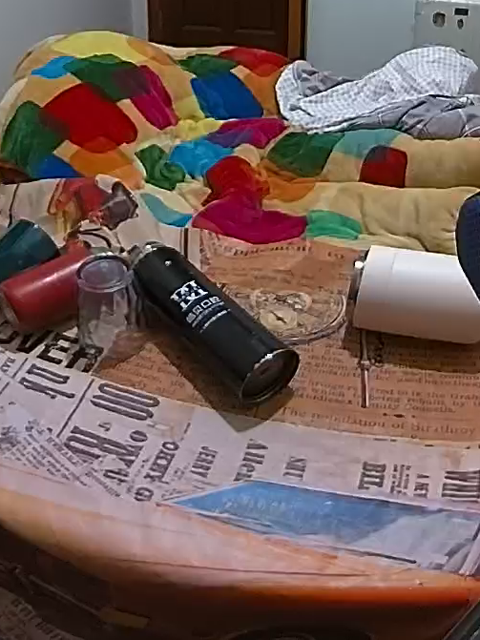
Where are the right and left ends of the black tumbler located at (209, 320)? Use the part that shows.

(282, 388) and (137, 248)

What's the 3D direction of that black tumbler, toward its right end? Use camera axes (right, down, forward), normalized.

x=0.62, y=0.58, z=-0.53

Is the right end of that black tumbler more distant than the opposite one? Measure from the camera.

Nope

